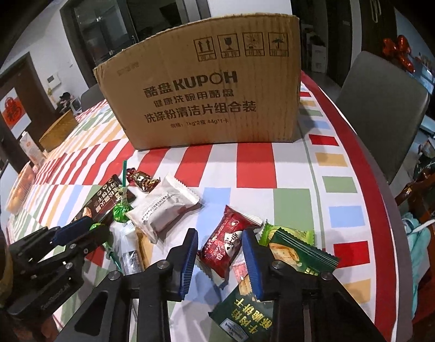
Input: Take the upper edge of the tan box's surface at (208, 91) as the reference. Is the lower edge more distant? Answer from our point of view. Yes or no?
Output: Yes
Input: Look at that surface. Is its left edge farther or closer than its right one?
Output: Farther
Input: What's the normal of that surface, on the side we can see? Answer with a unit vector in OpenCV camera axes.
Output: [-0.15, 0.78, -0.61]
